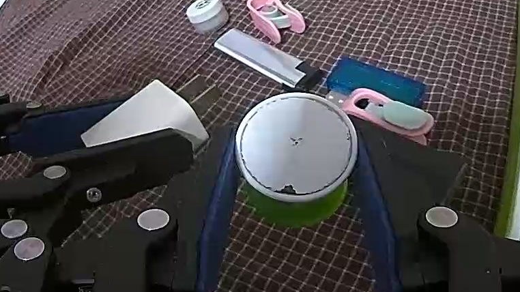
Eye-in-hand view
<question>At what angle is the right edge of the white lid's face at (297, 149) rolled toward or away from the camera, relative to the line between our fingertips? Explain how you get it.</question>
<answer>Normal (right, down, forward): [-0.22, -0.36, -0.91]
Line between the fingertips: [1.00, 0.01, -0.07]
Result: Toward by 9°</answer>
